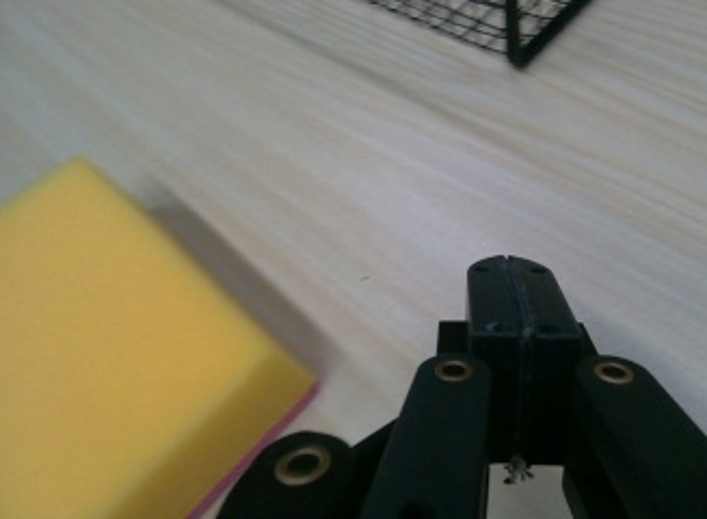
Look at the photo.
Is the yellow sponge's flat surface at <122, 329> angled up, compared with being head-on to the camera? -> Yep.
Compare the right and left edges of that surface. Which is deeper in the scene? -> The left edge.
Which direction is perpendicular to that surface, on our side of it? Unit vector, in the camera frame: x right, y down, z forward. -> (-0.29, -0.48, -0.83)
